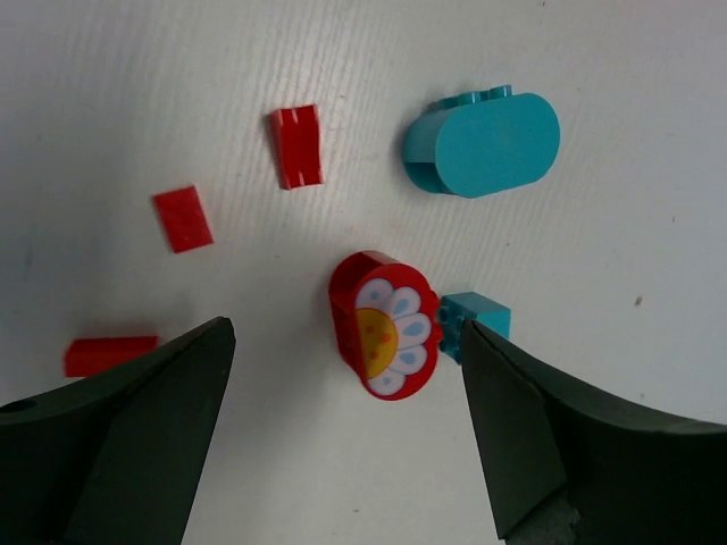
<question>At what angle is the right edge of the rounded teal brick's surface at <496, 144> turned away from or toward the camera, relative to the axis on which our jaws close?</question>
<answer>19 degrees away from the camera</answer>
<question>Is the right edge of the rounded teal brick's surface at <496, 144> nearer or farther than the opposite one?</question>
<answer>farther</answer>
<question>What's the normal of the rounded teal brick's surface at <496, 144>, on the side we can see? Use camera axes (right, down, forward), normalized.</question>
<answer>(0.32, 0.22, -0.92)</answer>
